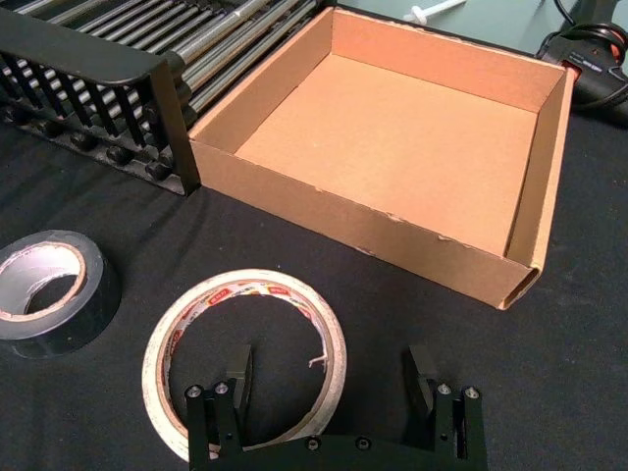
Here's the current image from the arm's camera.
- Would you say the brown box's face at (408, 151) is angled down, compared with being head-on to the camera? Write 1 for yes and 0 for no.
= 0
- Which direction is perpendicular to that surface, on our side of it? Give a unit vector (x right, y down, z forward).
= (0.02, -0.60, -0.80)
